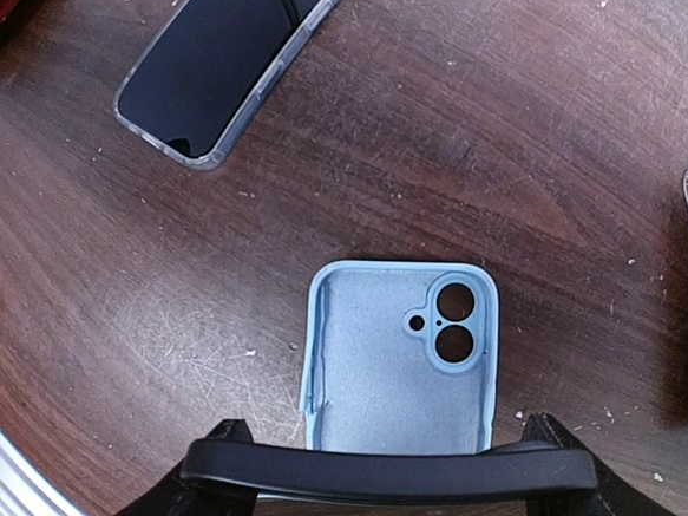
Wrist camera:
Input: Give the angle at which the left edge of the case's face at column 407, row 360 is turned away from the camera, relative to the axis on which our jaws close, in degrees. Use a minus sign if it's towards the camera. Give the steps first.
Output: Normal (right, down, forward): (-0.08, -0.06, -1.00)
Line between the fingertips: (0.99, -0.02, -0.11)
Result: -2
